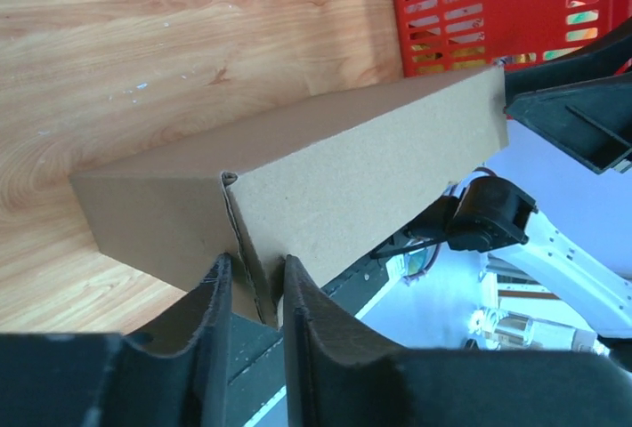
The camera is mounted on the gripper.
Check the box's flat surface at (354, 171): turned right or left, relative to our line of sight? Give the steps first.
Normal (right, down, forward): x=0.75, y=0.03, z=-0.67
Result: Right.
